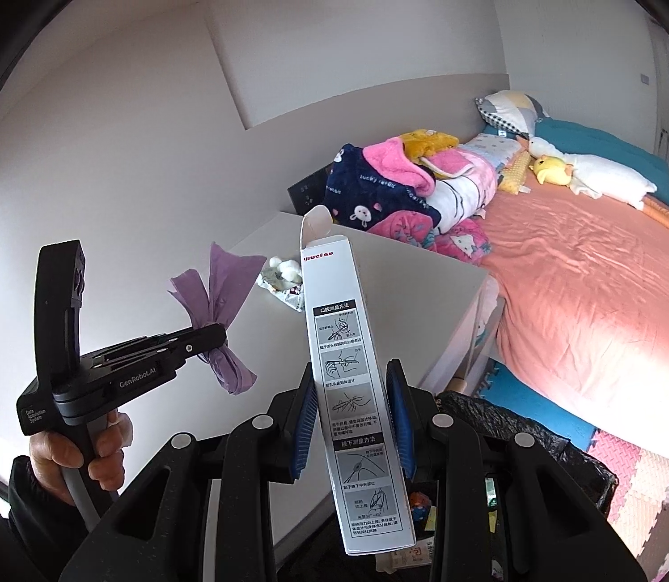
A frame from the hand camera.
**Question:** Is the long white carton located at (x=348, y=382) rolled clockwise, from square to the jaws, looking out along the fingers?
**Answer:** no

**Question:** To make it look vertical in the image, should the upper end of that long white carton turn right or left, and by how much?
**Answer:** turn it right by 11°

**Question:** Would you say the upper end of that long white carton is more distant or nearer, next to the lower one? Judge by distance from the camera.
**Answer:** more distant

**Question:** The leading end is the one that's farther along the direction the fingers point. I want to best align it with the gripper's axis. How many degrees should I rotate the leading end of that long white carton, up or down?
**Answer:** turn it down by 45°

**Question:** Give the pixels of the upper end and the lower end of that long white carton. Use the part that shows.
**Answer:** (x=317, y=206) and (x=384, y=552)

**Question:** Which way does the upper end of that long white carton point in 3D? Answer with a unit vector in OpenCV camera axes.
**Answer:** [-0.15, -0.84, 0.53]

